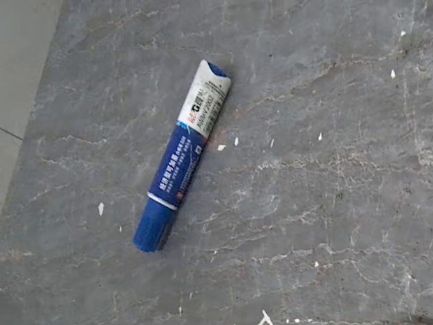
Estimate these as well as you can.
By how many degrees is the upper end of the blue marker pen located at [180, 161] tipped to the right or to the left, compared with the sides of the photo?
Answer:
21° right
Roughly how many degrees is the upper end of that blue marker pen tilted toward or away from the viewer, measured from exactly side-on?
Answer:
3° away
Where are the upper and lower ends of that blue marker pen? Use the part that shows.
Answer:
[217, 67] and [144, 251]
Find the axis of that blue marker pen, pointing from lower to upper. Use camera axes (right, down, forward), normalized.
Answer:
(0.44, -0.89, 0.07)
